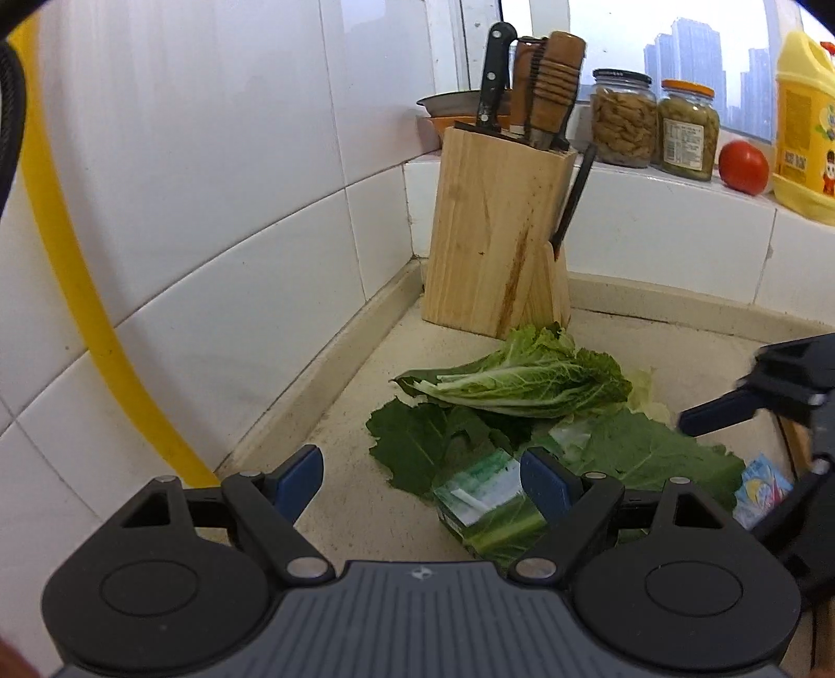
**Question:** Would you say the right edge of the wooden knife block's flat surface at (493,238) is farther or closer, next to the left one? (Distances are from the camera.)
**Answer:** closer

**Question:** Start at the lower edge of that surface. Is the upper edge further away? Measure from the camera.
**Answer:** no

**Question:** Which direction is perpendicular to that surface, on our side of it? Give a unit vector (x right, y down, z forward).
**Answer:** (-0.50, 0.53, -0.69)

